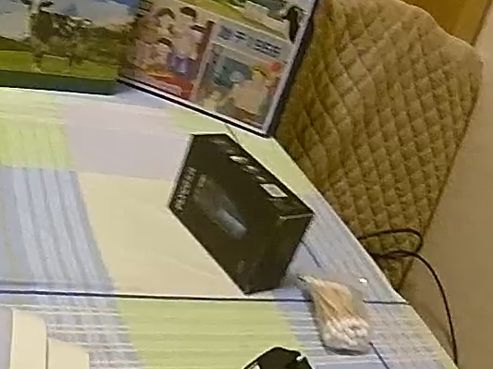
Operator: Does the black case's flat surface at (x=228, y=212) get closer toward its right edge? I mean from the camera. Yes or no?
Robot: Yes
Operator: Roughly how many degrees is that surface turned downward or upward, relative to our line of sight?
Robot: Down by 5°
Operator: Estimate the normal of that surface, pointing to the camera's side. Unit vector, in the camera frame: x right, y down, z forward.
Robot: x=-0.71, y=0.04, z=-0.70
